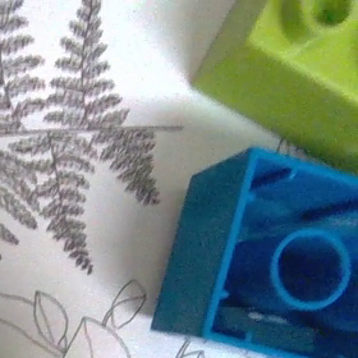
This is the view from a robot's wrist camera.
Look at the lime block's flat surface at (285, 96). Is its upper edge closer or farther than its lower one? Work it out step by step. Normal (right, down, forward): [-0.40, 0.83, -0.39]
Result: closer
